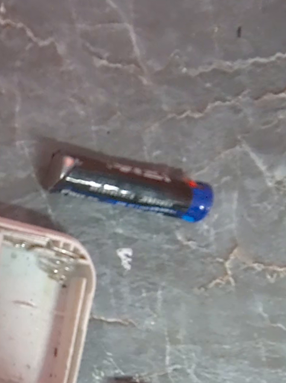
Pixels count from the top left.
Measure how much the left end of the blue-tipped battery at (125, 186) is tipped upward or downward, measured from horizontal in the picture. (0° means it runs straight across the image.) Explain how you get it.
Ends: left (47, 168); right (211, 206)
Result: 13° up.
